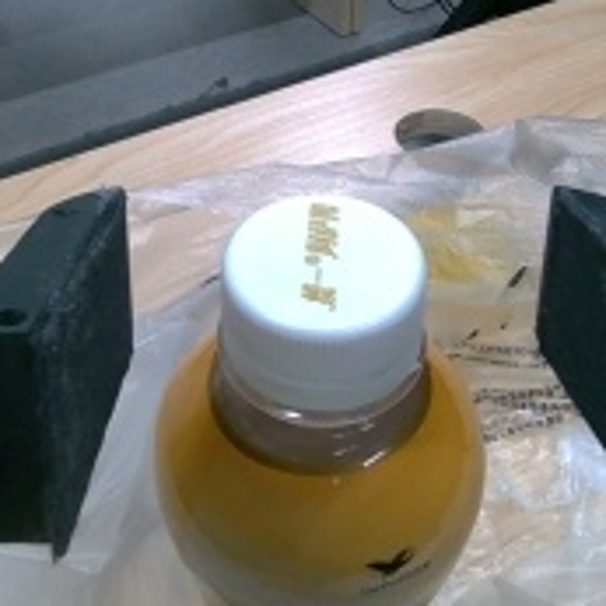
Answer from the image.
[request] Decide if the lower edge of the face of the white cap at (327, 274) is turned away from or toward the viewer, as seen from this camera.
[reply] Toward
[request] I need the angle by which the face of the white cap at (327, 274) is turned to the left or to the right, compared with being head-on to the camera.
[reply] 5° right
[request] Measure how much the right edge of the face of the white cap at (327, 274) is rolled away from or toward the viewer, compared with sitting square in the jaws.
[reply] 0°
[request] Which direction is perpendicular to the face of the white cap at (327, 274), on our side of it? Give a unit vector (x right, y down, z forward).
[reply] x=0.04, y=-0.65, z=-0.76
